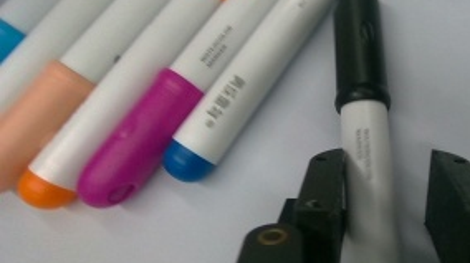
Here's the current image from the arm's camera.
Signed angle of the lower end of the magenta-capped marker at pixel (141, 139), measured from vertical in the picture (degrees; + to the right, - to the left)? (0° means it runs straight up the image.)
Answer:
-35
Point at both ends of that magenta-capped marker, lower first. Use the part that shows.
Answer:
(94, 207) and (184, 78)
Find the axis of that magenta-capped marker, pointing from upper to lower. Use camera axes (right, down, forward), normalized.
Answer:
(-0.53, 0.85, -0.04)
